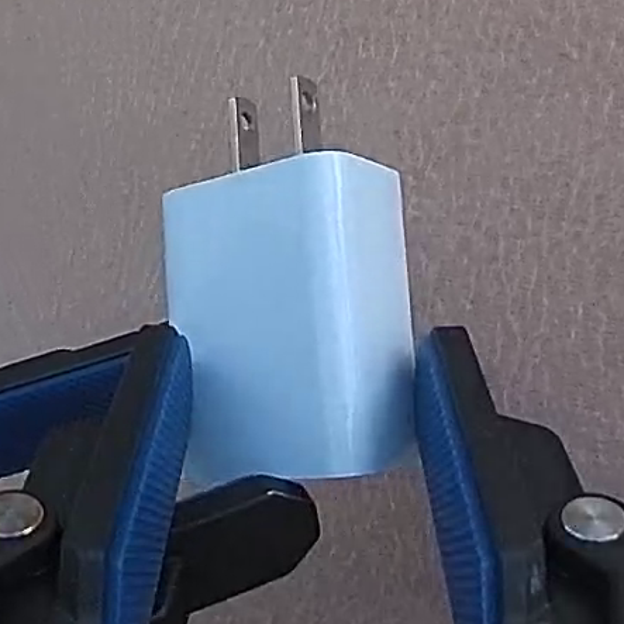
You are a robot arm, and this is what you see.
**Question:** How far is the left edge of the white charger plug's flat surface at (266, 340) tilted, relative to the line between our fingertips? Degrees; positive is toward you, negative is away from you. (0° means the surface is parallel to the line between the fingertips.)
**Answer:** -33

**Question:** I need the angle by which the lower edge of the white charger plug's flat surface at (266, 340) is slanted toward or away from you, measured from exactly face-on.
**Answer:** away by 2 deg

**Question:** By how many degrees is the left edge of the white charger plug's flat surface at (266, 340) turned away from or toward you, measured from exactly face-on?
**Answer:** away by 35 deg

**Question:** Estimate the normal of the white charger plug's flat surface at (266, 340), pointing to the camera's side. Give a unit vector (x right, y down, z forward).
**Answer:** [-0.53, 0.01, -0.85]

